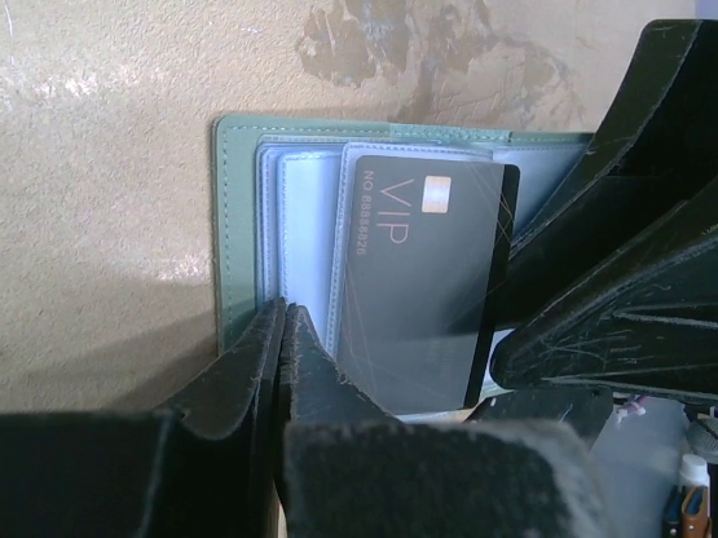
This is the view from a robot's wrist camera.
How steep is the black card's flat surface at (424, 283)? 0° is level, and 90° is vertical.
33°.

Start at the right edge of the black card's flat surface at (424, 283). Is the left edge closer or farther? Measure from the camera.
Closer.

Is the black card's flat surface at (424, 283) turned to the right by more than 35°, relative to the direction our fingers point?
Nope.

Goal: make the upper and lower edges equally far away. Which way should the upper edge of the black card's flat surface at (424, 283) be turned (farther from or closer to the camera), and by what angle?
Turn it 23° farther from the camera.

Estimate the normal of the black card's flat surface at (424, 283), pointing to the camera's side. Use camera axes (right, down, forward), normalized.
[0.29, 0.33, -0.90]

